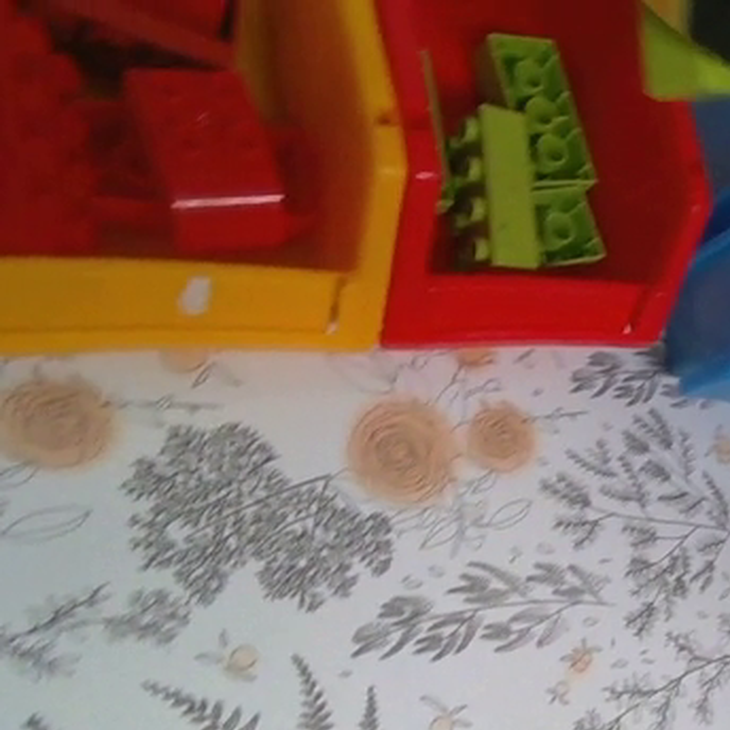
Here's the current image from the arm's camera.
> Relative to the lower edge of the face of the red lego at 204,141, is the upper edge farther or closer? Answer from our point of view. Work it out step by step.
Normal (right, down, forward): [0.28, -0.19, -0.94]
Result: farther
